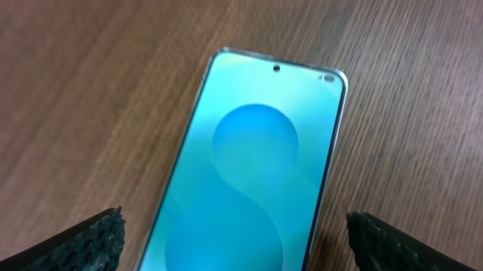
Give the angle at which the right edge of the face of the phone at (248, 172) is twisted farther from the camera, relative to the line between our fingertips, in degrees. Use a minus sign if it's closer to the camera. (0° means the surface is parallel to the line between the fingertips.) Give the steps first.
Normal (right, down, forward): x=-0.12, y=-0.24, z=-0.96
Line between the fingertips: x=1.00, y=0.01, z=0.00
Result: -7

